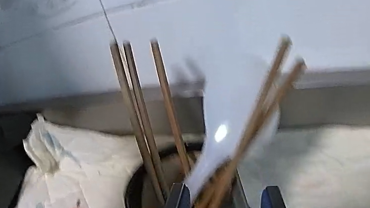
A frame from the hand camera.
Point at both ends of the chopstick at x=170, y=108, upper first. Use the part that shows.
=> x=153, y=39 and x=188, y=176
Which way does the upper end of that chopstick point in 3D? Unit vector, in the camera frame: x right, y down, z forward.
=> (-0.25, -0.95, 0.17)
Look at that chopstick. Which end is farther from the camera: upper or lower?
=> upper
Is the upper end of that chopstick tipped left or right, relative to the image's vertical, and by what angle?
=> 14° left
